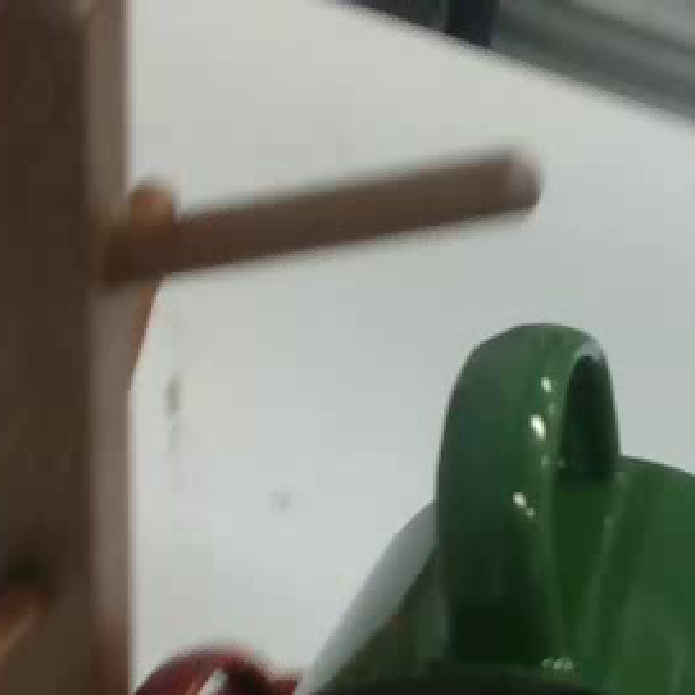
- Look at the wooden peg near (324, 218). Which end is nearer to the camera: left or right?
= the right end
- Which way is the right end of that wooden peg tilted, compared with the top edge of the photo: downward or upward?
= upward
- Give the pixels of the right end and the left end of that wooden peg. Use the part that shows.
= (538, 177) and (102, 261)
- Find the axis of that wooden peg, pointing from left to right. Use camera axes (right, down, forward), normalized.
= [0.91, -0.17, -0.39]
